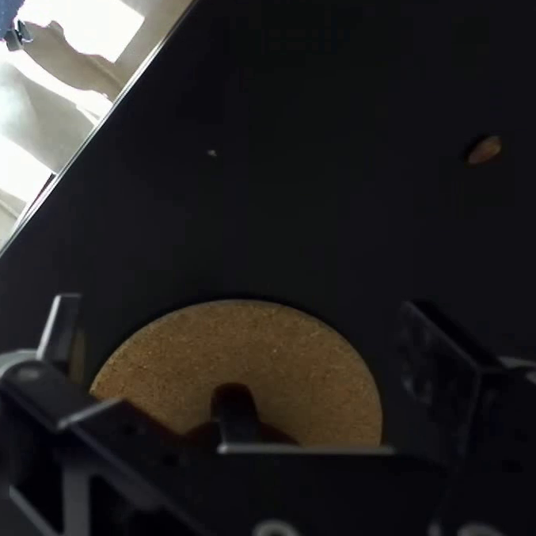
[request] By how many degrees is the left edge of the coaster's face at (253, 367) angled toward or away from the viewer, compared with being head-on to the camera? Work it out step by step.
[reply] Normal (right, down, forward): x=0.21, y=0.36, z=-0.91
Result: 12° toward
